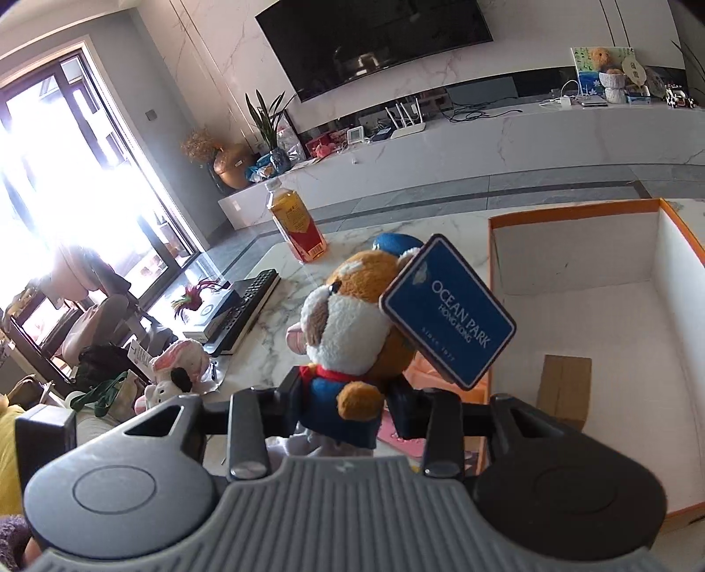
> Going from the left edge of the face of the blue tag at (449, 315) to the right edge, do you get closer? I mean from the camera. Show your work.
Normal (right, down, forward): (0.20, 0.05, -0.98)
Result: no
